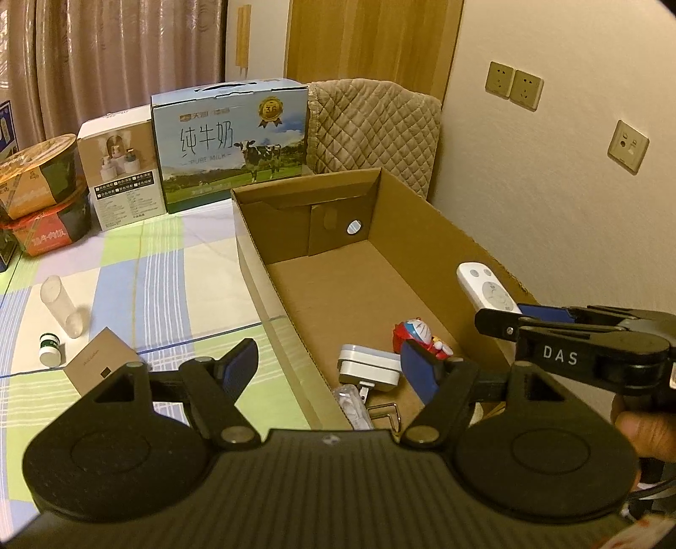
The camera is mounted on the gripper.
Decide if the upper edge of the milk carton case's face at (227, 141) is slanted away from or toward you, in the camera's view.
Toward.
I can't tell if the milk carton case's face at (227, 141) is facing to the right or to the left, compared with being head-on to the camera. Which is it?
Right.
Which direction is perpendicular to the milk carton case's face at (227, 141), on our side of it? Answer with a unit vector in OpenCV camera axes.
x=0.53, y=0.62, z=-0.58
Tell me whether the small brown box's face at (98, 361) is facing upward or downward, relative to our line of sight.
Up.
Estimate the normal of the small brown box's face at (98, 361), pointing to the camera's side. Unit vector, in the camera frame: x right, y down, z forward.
x=0.02, y=-0.74, z=-0.68
